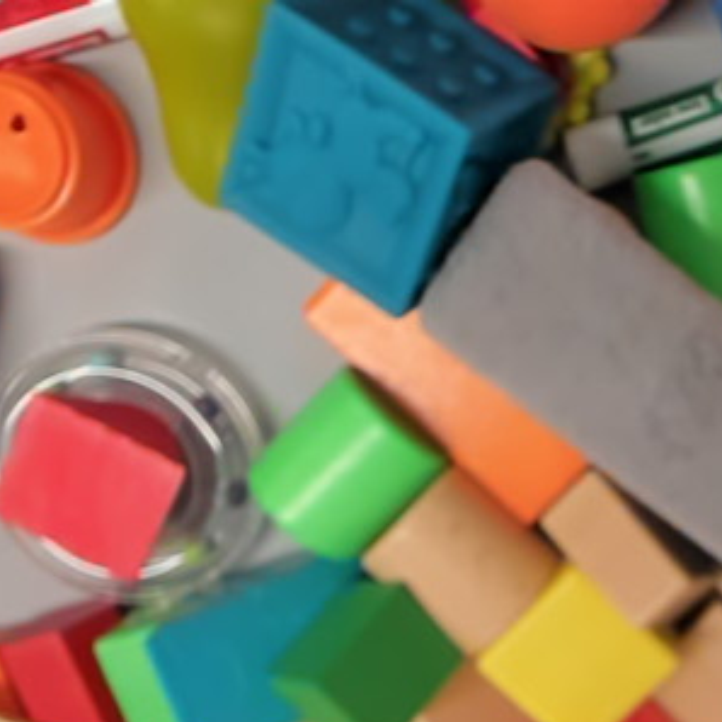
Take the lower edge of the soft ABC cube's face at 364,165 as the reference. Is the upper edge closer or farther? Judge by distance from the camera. closer
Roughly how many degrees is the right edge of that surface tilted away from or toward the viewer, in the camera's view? 34° toward the viewer
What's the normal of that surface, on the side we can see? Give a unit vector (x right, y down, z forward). (-0.54, 0.38, -0.75)
